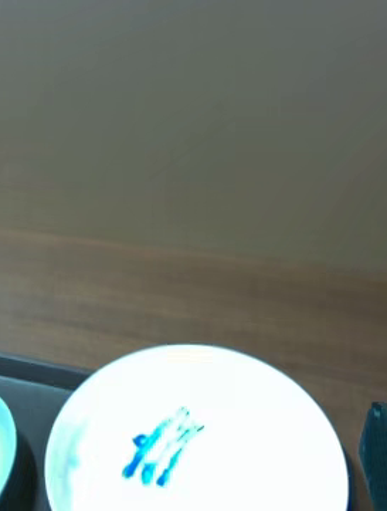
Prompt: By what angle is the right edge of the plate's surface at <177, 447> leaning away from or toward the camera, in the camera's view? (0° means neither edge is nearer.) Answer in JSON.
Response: {"direction": "away", "degrees": 2}

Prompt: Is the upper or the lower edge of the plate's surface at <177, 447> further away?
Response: Upper

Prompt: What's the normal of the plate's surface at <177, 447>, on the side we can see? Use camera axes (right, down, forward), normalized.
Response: [0.04, -0.83, -0.55]

